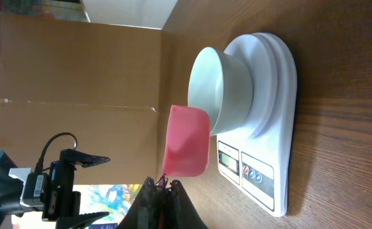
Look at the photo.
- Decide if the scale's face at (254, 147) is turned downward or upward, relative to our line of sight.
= down
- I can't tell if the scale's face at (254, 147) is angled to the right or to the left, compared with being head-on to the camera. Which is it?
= left
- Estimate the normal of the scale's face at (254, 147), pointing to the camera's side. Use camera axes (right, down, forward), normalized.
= [-0.95, 0.10, -0.30]
